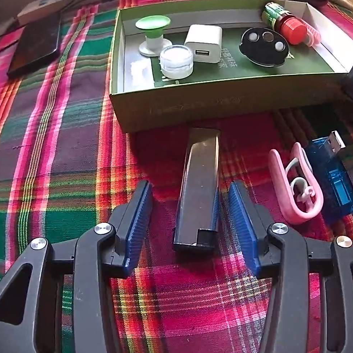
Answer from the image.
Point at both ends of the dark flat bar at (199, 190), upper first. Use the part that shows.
(205, 128) and (193, 252)
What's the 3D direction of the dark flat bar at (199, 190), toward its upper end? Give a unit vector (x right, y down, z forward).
(0.14, -0.87, 0.48)
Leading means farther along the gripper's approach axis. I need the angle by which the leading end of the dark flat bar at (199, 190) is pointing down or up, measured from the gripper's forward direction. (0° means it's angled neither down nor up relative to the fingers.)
33° up
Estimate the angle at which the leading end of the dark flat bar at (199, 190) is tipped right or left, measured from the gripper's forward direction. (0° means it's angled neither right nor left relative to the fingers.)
8° right
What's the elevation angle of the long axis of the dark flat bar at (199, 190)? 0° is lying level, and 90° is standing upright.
5°
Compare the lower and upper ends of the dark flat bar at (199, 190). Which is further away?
upper
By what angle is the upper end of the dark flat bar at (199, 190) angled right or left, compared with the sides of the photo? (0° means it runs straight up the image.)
6° right
